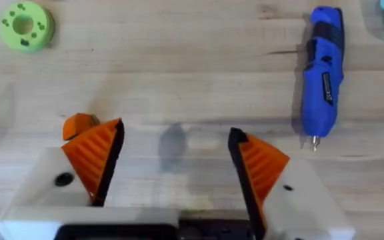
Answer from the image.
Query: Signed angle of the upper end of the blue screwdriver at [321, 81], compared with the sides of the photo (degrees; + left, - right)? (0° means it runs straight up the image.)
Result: -7
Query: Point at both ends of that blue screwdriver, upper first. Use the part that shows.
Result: [331, 4] and [313, 150]
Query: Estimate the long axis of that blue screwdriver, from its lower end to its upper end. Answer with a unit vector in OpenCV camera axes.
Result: [0.16, -0.99, 0.06]
